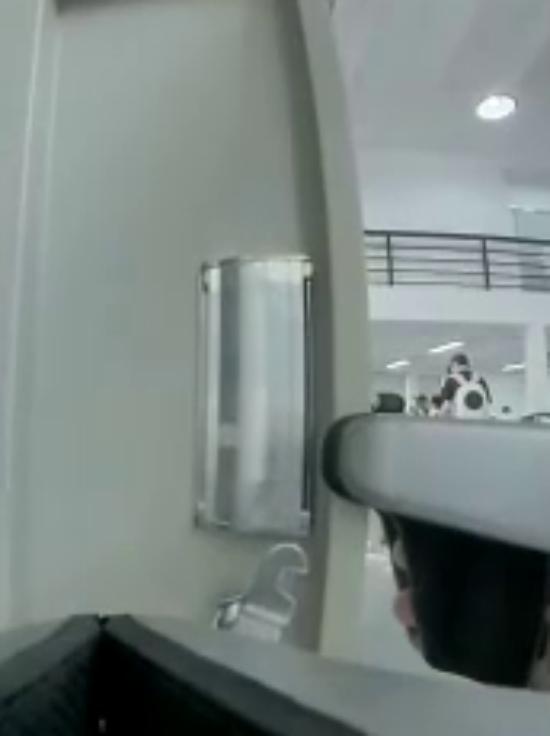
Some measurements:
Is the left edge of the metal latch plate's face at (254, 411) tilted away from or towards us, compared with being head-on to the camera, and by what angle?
Away from us by 4 deg
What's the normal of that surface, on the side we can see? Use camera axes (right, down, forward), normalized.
[-0.03, -0.12, -0.99]
